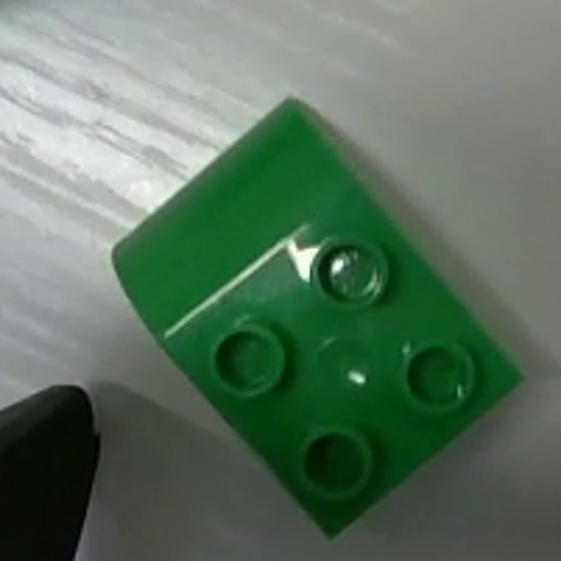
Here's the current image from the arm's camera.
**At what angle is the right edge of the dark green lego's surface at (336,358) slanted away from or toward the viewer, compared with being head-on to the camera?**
3° toward.

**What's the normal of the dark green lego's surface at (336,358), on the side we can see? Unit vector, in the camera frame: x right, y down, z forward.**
x=-0.11, y=0.05, z=-0.99

